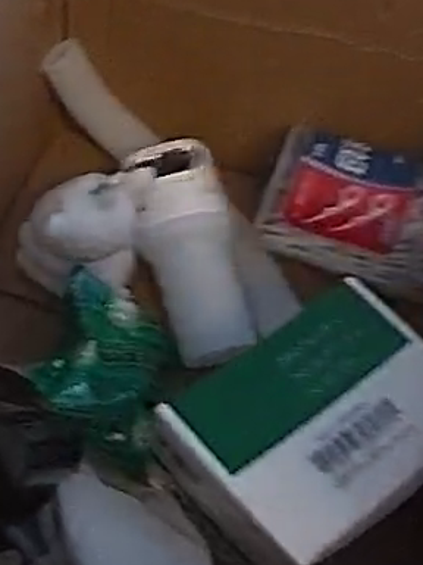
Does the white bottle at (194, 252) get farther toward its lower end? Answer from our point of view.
no
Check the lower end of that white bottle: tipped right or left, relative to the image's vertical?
right
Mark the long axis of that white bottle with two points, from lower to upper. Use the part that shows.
(221, 362) and (167, 141)
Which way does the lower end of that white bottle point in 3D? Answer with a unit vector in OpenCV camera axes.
(0.22, 0.92, -0.33)
